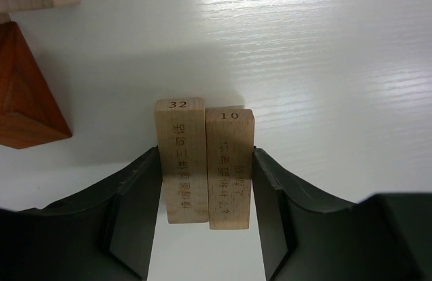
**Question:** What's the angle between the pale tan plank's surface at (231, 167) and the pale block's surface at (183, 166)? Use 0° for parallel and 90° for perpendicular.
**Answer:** 2°

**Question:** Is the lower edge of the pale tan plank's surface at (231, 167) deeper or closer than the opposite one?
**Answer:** deeper

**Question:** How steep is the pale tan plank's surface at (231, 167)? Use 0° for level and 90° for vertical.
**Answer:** 6°

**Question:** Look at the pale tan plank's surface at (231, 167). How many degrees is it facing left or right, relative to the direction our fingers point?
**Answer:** 4° right

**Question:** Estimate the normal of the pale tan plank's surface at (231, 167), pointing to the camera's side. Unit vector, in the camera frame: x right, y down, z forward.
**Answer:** x=0.05, y=0.51, z=-0.86

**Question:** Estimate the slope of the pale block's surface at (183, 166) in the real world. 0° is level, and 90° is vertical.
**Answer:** 4°

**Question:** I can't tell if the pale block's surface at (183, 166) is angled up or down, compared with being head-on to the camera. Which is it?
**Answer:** down

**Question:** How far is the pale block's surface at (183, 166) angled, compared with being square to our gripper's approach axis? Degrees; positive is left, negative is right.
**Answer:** -6

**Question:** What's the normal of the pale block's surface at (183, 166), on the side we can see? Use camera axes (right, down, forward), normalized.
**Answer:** x=0.09, y=0.51, z=-0.86

